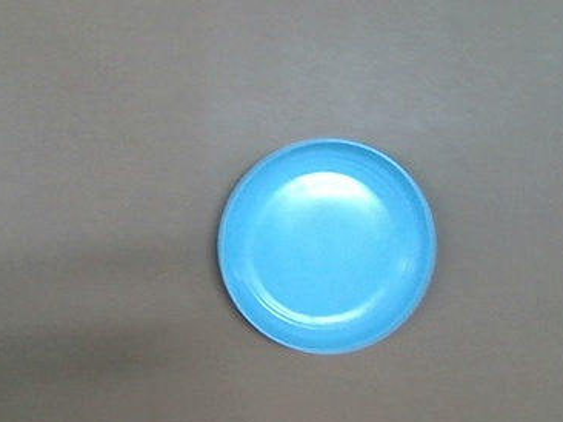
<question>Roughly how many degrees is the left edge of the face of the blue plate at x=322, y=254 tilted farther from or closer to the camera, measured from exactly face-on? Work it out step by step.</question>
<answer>Normal (right, down, forward): (0.07, 0.06, -1.00)
Result: 8° closer to the camera.</answer>
